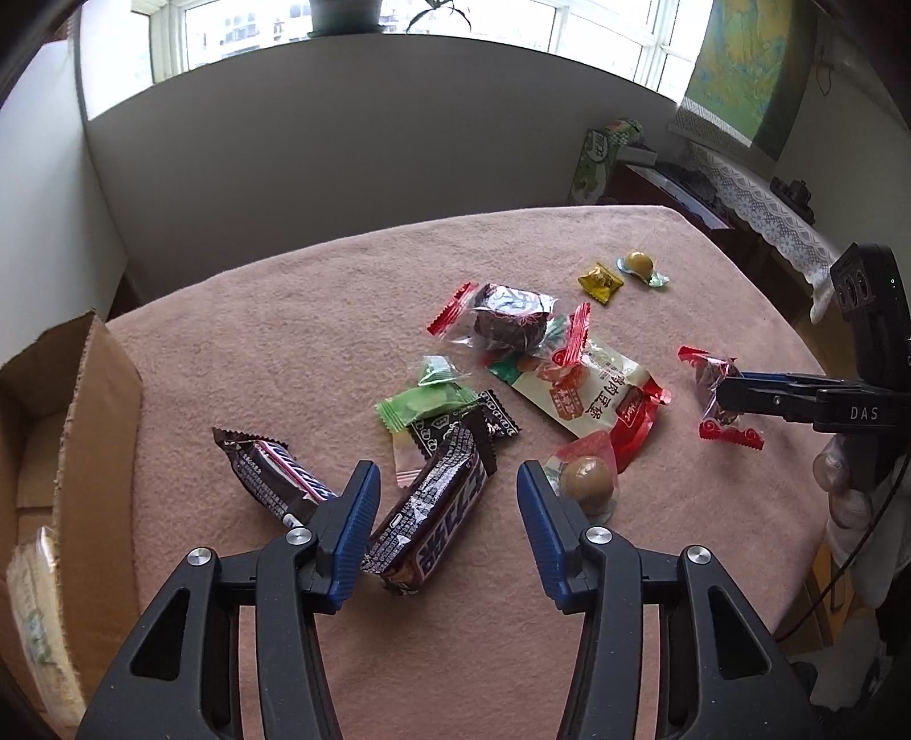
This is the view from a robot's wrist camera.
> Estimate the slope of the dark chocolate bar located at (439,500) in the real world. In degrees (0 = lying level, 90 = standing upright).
4°
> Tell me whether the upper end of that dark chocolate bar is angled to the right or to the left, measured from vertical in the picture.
right
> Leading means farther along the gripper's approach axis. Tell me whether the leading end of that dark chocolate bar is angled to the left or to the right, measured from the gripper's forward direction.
right
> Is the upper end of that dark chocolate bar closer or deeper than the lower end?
deeper
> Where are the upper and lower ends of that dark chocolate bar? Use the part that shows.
(490,413) and (385,584)
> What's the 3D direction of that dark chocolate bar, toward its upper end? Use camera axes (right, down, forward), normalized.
x=0.46, y=-0.63, z=0.62
